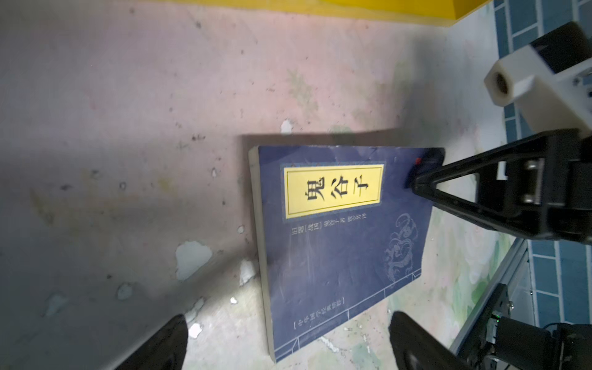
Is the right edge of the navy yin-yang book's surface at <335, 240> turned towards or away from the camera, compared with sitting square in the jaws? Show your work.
Normal (right, down, forward): x=0.55, y=0.06, z=-0.84
Line between the fingertips: x=1.00, y=0.00, z=0.05
Result: Away
